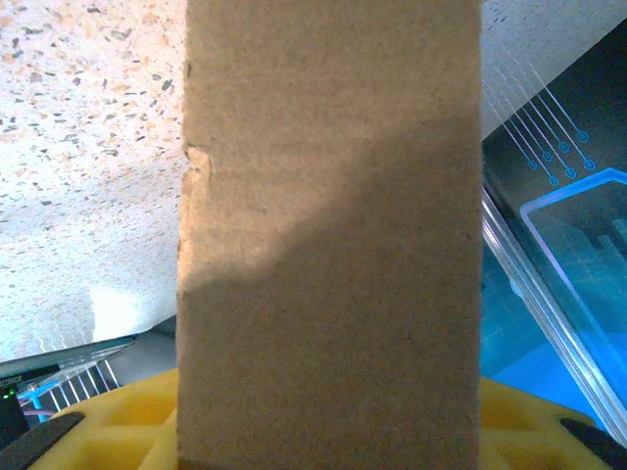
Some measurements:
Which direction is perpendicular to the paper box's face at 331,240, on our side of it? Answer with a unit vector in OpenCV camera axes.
(-0.04, 0.00, -1.00)
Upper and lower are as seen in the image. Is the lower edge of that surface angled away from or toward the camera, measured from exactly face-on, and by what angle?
1 degree away
